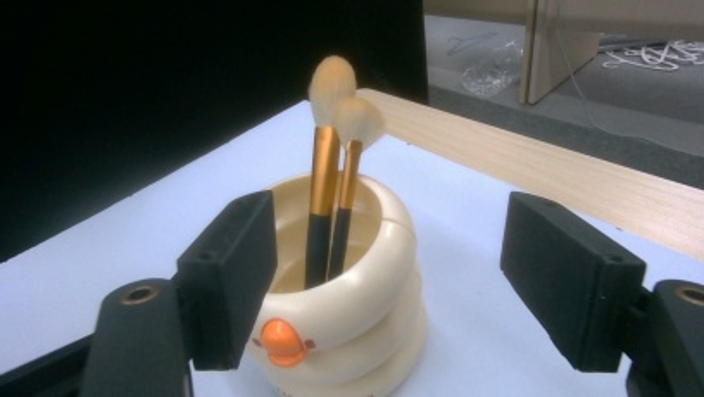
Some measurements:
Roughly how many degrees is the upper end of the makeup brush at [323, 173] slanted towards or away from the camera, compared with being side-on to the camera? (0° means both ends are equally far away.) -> Towards by 6 degrees
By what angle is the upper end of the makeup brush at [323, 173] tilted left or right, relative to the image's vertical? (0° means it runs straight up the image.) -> Right by 4 degrees
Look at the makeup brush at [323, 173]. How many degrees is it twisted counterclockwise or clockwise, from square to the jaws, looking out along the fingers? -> Clockwise by 5 degrees
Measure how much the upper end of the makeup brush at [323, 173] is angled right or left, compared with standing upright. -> Right by 24 degrees
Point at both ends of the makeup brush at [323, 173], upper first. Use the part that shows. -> [332, 55] and [314, 287]
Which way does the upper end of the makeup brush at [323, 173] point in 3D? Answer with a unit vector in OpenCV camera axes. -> (0.08, -0.98, -0.16)
